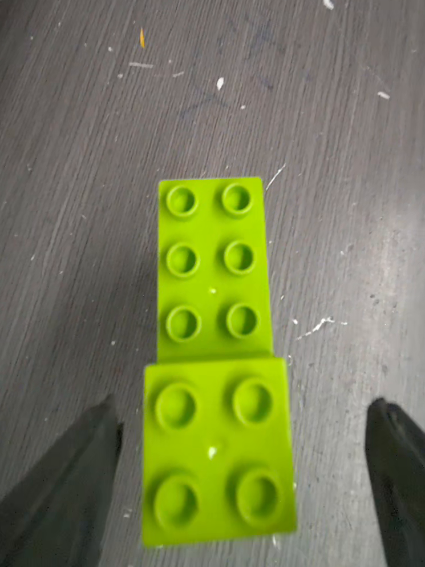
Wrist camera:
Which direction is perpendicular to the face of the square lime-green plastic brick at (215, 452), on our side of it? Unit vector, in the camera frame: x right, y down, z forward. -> x=-0.01, y=-0.15, z=-0.99
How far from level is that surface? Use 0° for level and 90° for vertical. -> 3 degrees
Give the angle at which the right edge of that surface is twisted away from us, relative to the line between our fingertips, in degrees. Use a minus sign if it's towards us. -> 3
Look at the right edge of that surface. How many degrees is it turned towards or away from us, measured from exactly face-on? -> 0 degrees
